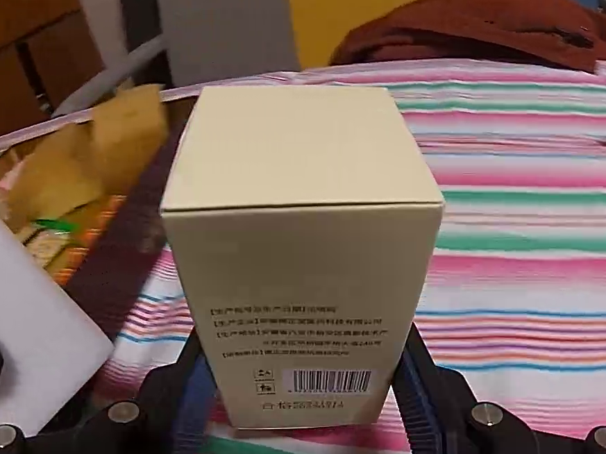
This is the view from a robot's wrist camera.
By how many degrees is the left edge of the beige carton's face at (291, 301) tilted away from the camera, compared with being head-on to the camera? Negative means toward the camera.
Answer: -1
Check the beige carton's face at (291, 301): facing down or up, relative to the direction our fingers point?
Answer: Down.
